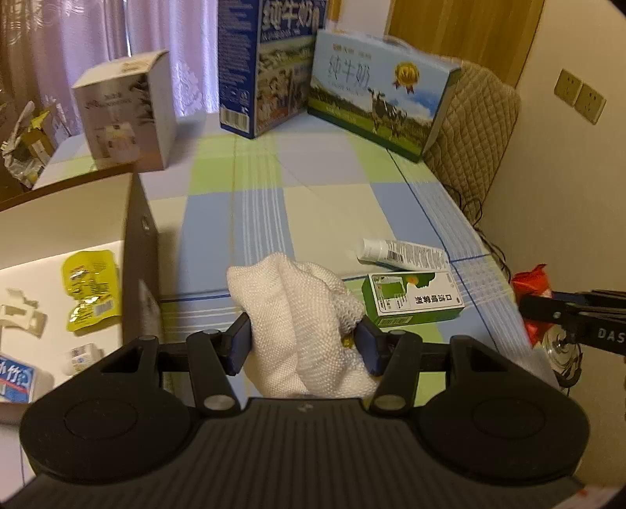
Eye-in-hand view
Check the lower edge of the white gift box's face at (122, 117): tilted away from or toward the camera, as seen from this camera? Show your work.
Normal (right, down, forward): [0.18, 0.79, -0.58]
Result: Away from the camera.
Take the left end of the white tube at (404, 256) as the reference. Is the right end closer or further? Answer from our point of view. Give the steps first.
Ends: right (450, 263); left (358, 249)
Axis, left to right (right, down, forward): [0.95, 0.13, 0.28]
Result: Further.
